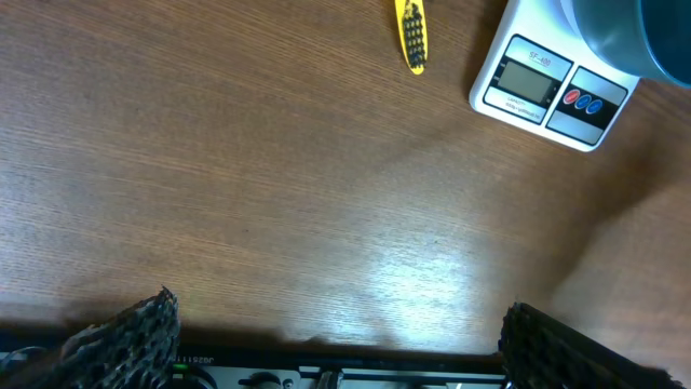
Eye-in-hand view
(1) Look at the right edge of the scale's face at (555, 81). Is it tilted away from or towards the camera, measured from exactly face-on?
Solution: Away from the camera.
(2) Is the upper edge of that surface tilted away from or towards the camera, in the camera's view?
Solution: Towards the camera.
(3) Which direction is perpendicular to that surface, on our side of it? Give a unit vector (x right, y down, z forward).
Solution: x=0.23, y=0.42, z=-0.88
